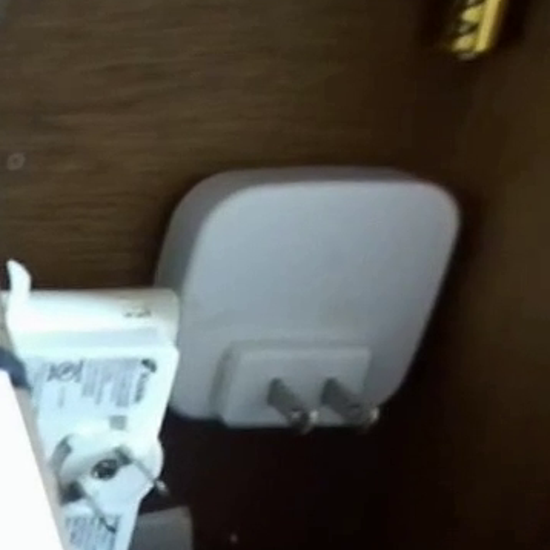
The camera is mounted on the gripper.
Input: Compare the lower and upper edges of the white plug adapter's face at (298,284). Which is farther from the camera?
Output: lower
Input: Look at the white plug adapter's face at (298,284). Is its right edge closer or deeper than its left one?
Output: deeper
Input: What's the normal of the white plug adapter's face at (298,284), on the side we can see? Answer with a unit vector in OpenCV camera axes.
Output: x=0.46, y=0.23, z=-0.86
